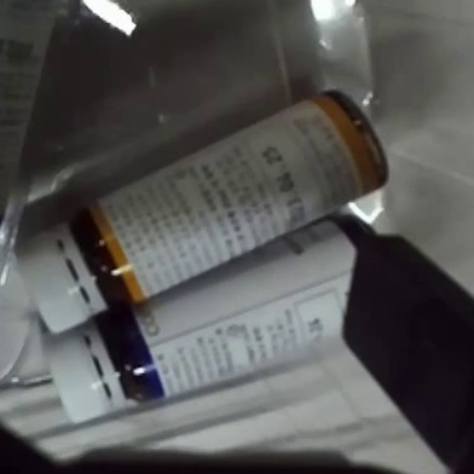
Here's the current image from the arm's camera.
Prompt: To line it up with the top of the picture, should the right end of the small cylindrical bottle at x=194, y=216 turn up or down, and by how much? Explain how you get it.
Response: Ends: right x=372, y=128; left x=32, y=297
Result: Turn it 26 degrees down

